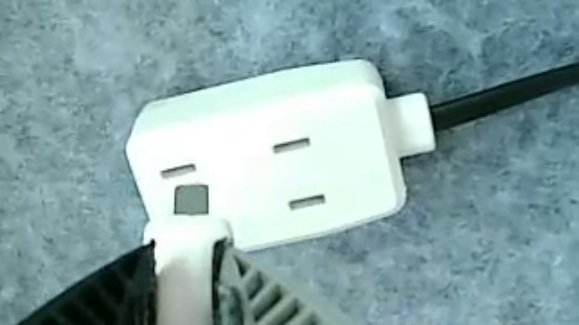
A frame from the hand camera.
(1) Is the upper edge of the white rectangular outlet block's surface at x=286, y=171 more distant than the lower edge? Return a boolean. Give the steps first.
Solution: Normal (right, down, forward): [-0.06, 0.31, -0.95]
Result: False
